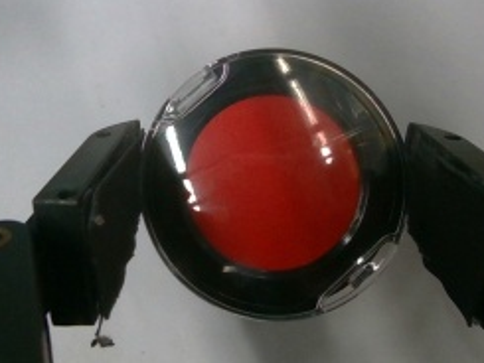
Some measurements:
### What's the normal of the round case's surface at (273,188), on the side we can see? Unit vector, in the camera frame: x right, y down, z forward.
x=-0.02, y=-0.02, z=-1.00

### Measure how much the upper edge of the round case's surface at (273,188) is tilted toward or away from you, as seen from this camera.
0 deg

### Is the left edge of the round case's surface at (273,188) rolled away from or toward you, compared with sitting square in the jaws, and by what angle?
3 deg away from me

